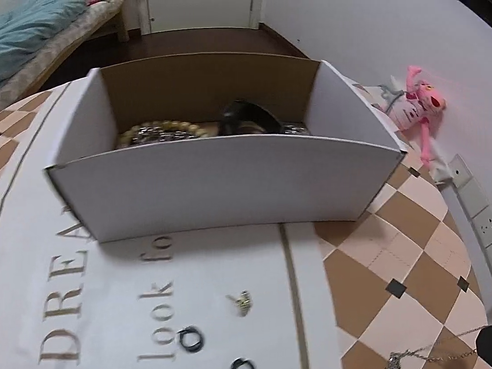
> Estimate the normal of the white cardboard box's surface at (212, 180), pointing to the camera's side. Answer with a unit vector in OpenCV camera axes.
(0.19, 0.74, -0.64)
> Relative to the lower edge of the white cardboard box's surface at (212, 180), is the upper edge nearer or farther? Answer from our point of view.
nearer
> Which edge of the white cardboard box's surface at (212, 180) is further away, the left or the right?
the right edge
